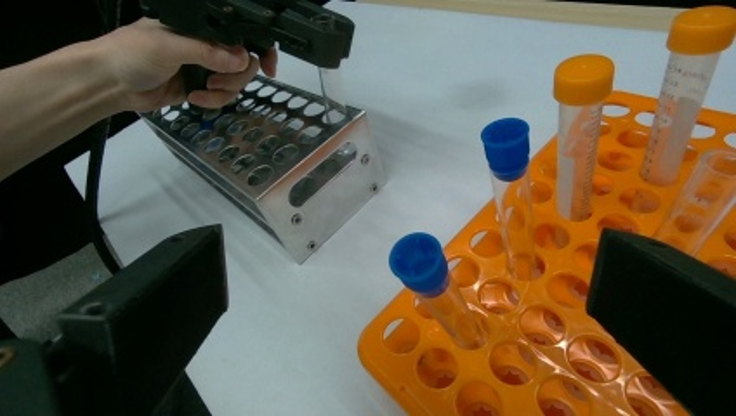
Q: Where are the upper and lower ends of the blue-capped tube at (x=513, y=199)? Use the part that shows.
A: (x=501, y=118) and (x=524, y=280)
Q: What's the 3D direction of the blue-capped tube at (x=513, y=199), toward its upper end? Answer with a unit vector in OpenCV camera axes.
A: (-0.35, -0.65, -0.67)
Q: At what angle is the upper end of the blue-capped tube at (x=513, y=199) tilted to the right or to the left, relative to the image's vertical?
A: Left by 8°.
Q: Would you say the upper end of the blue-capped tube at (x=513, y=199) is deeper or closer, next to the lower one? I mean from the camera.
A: Closer.
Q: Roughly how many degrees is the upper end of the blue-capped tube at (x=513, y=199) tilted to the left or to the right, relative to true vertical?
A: Left by 6°.
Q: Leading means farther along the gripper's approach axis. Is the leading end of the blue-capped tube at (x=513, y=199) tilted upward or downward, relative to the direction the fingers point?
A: Down.
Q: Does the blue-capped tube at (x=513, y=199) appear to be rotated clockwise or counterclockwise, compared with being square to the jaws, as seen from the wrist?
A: CCW.
